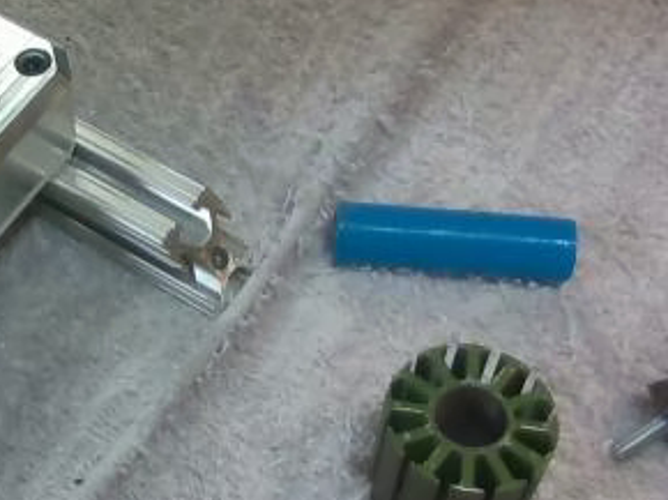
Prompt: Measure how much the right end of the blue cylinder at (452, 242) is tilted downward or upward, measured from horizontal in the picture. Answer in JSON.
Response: {"direction": "down", "degrees": 6}

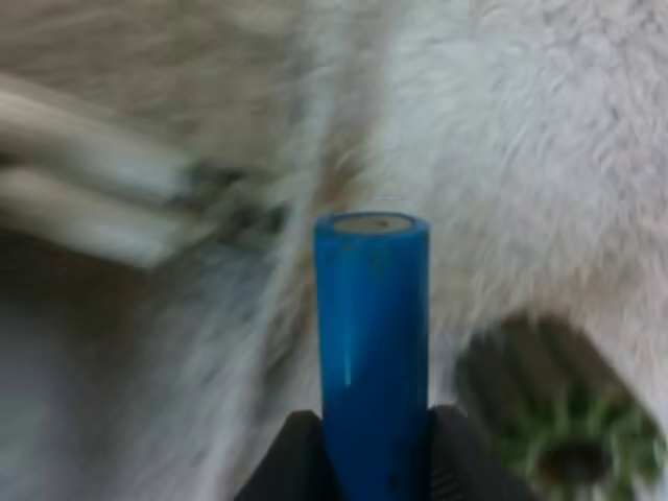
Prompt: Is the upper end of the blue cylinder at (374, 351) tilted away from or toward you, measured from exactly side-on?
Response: Toward.

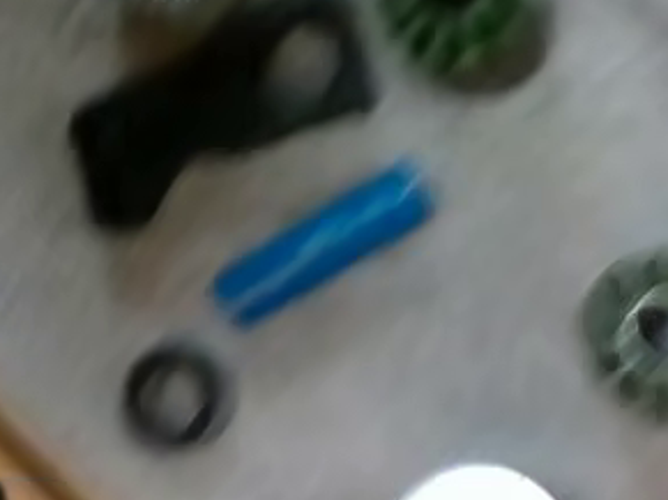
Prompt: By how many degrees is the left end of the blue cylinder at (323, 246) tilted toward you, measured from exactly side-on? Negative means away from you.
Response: -9

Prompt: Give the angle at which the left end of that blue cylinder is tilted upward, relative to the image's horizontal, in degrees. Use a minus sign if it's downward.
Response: -31

